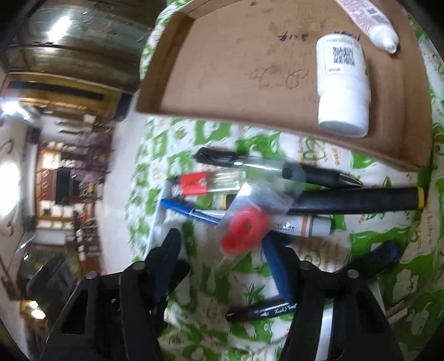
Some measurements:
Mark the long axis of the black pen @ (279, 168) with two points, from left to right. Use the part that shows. (194, 154) and (361, 187)
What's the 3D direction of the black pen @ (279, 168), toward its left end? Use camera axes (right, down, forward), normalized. [-0.80, -0.20, 0.57]
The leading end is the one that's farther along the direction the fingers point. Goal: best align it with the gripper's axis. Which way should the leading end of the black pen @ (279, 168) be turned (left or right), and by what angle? turn it right by 53 deg
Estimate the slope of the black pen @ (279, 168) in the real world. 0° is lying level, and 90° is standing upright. 5 deg
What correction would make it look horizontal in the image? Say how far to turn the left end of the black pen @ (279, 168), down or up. turn it down by 11 deg
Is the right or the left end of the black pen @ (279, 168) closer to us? the right end
